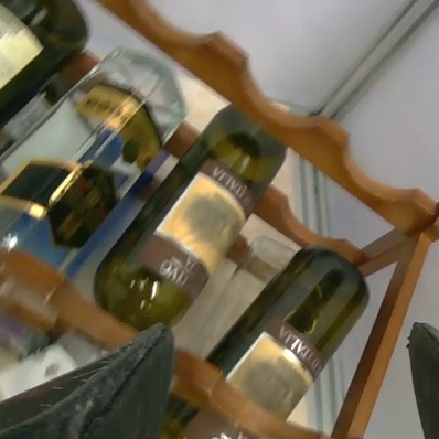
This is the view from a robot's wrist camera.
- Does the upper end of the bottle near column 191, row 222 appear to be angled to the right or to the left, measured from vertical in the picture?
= Right
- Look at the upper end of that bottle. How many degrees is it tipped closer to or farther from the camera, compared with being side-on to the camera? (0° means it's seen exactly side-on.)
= Farther by 26°
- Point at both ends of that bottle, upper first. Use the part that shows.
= column 258, row 125 and column 122, row 321
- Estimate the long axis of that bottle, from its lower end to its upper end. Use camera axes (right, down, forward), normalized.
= (0.49, -0.75, 0.45)
